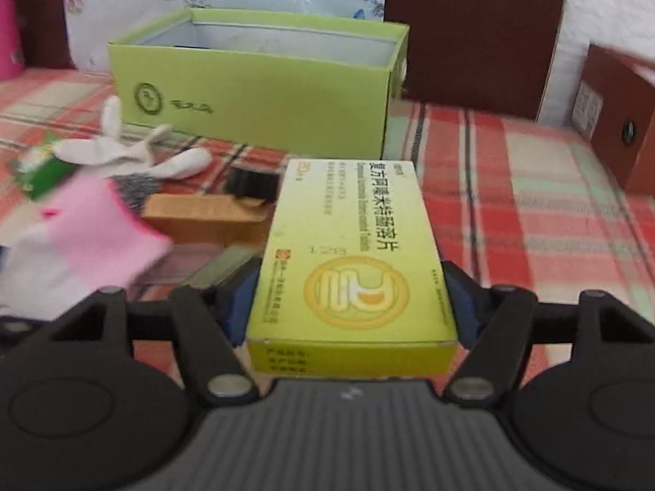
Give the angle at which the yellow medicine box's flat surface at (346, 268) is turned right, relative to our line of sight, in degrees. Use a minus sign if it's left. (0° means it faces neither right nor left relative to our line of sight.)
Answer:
0
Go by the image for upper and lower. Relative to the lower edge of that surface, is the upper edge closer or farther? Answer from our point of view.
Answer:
farther
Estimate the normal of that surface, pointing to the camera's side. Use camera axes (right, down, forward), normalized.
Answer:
[-0.04, -0.69, -0.72]
